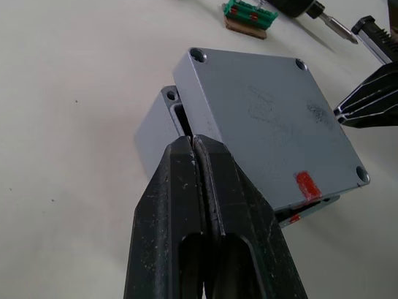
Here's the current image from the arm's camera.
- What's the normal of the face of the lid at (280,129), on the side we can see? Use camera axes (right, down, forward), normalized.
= x=0.49, y=-0.40, z=-0.78
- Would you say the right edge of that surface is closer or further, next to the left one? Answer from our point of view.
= Further
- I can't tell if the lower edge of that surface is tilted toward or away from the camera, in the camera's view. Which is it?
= Toward
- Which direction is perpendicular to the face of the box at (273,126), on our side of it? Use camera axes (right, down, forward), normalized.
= x=0.49, y=-0.40, z=-0.78
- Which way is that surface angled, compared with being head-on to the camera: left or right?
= Right
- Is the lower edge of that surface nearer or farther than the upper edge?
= Nearer
